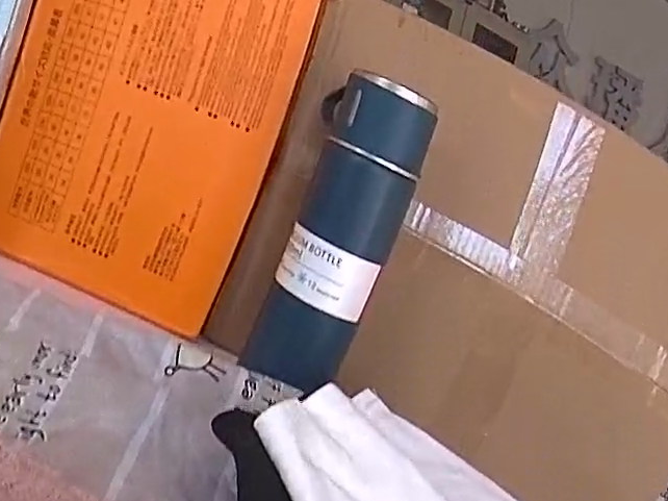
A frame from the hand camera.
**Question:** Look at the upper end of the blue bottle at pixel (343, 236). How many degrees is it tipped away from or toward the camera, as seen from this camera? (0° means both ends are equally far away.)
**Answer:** toward the camera by 7°

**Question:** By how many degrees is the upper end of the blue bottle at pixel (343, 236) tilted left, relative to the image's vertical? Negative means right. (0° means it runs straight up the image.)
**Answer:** -20

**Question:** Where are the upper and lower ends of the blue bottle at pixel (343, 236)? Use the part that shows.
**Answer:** (392, 81) and (280, 387)

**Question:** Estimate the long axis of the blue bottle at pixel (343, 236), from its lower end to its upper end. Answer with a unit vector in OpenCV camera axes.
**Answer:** (0.38, -0.91, -0.13)

